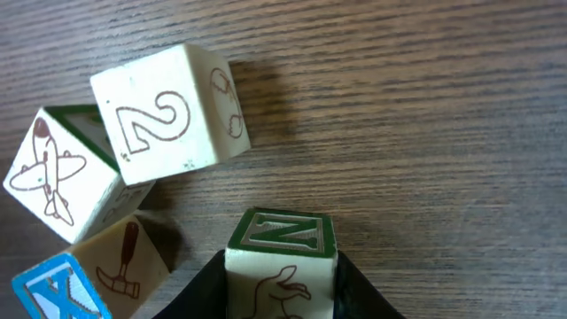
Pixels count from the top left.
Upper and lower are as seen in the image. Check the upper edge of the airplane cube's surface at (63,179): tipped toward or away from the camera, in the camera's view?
Toward
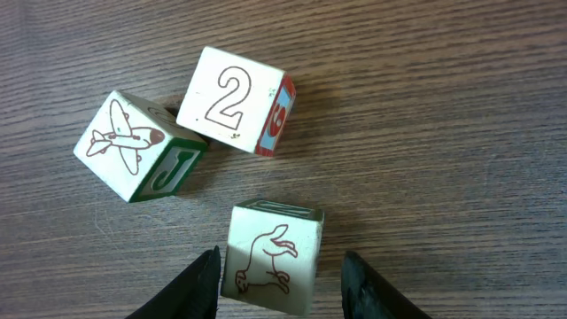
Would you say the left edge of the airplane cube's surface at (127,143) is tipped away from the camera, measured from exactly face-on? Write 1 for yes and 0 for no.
1
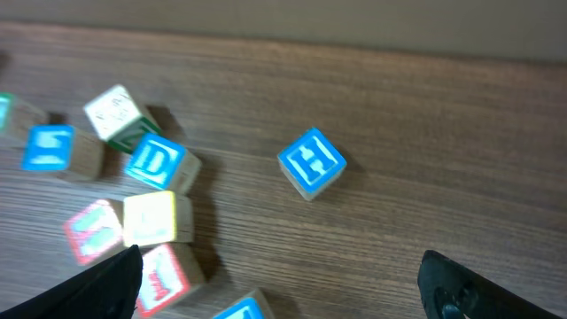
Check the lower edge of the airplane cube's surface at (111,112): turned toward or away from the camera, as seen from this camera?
Toward
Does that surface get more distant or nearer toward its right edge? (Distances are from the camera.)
Nearer
